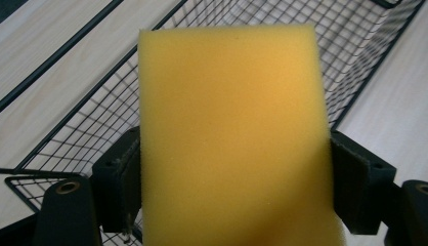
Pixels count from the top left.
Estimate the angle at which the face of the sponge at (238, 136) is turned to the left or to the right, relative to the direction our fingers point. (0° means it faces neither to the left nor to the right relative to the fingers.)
2 degrees to the right

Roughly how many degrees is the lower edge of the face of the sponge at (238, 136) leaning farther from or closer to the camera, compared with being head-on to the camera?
2 degrees closer to the camera

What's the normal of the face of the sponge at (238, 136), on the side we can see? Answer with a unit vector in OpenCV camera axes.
(0.05, -0.10, -0.99)

